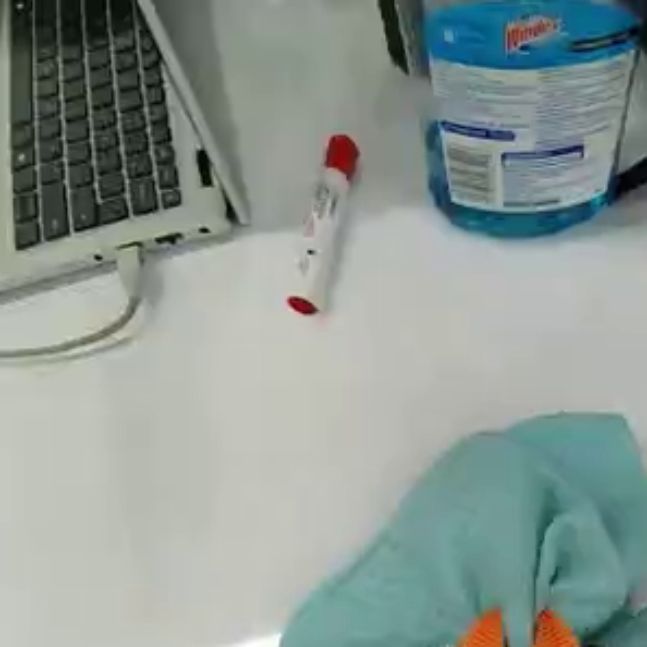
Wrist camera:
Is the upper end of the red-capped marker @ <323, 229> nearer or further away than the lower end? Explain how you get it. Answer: Ends: upper <346, 135>; lower <303, 313>
Axis, lower to upper (right, down, forward): x=0.24, y=-0.83, z=0.51
Result: Further away.
